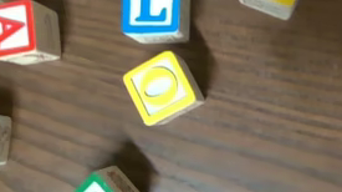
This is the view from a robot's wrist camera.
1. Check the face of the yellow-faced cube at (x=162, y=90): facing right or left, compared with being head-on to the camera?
left
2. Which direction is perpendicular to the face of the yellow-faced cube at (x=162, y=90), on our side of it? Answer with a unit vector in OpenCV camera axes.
[-0.23, -0.04, -0.97]
